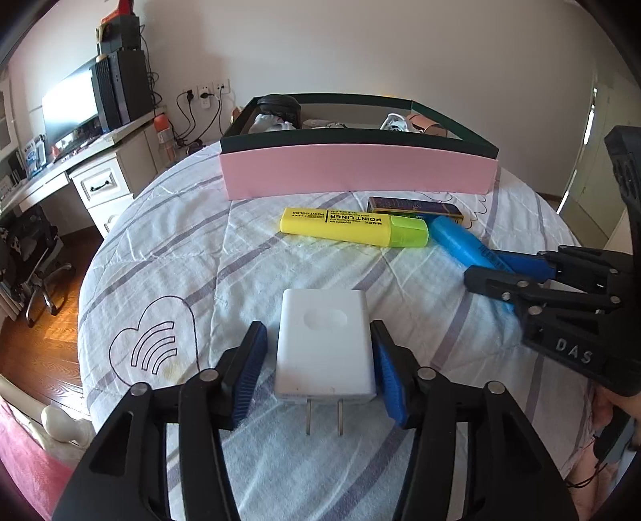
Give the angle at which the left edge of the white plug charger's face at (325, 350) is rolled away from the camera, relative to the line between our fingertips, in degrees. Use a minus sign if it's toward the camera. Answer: 1
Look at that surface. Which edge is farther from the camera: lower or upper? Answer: upper
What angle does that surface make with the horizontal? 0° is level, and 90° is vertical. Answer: 1 degree
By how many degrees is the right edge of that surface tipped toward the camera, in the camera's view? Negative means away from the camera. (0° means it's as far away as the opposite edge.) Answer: -2
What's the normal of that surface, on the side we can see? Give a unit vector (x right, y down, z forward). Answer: [0.02, -0.68, -0.73]
